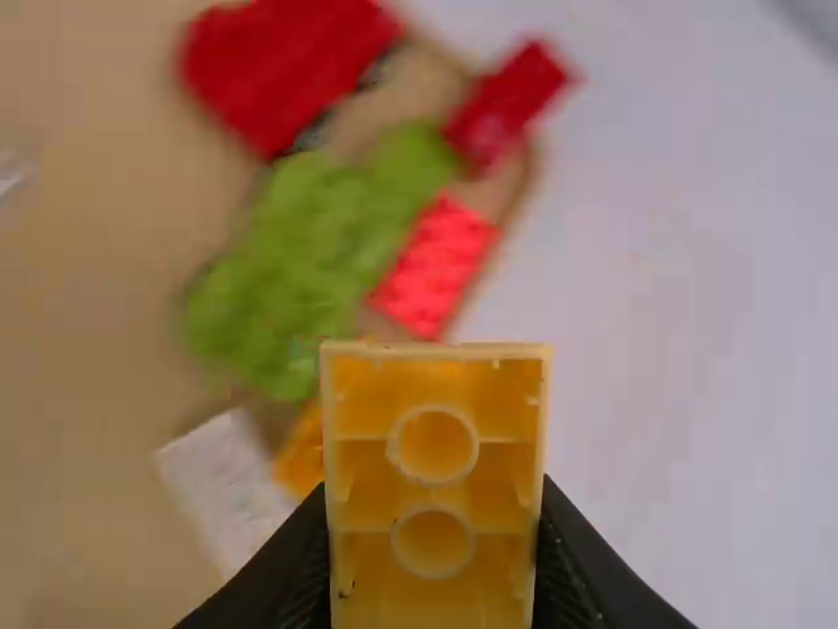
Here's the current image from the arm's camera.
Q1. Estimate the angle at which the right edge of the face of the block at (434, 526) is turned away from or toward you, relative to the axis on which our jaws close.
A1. 1 degree away

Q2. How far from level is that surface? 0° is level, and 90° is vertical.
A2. 18 degrees

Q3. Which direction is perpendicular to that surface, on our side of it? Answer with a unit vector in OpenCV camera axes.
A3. (-0.01, 0.02, -1.00)

